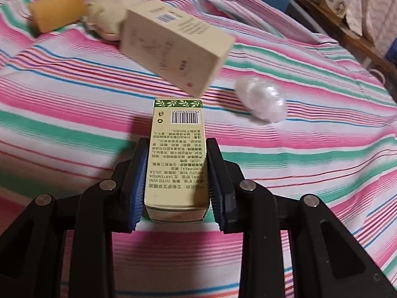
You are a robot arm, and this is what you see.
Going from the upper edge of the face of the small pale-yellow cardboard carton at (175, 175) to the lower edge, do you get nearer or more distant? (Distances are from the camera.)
Nearer
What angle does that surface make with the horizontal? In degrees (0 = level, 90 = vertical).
15 deg
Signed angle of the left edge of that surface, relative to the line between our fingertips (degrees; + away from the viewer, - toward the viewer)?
0
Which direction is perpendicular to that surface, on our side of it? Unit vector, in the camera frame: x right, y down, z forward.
x=0.09, y=-0.47, z=-0.88
